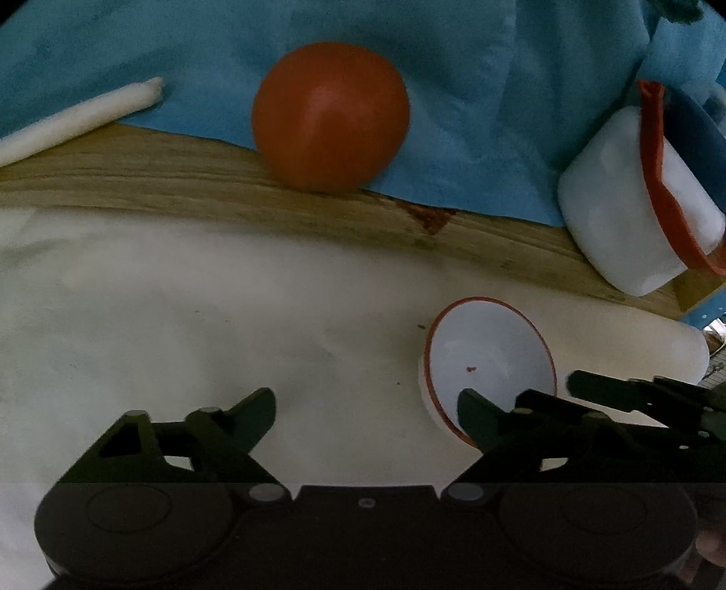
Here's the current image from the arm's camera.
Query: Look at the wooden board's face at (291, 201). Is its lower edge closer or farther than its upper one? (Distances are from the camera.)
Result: Closer.
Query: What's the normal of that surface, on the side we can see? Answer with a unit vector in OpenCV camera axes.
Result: (0.24, -0.42, -0.88)
